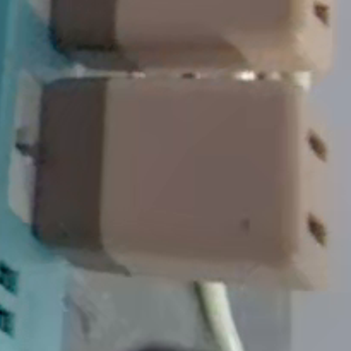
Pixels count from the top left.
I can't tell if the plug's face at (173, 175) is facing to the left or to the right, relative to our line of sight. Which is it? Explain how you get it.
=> Normal (right, down, forward): (-0.24, -0.28, -0.93)
Result: to the left
